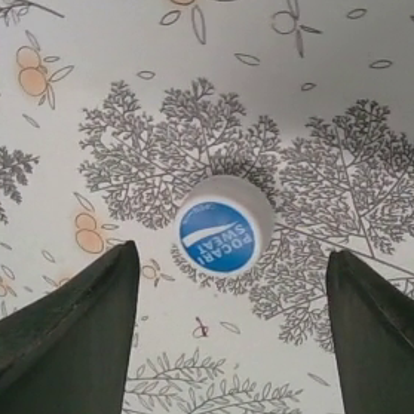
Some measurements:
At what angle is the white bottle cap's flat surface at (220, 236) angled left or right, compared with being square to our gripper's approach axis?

16° left

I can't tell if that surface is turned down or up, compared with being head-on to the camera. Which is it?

down

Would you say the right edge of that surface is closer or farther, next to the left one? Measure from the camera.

closer

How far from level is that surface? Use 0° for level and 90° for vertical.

1°

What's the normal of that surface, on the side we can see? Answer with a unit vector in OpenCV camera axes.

x=-0.30, y=0.40, z=-0.87

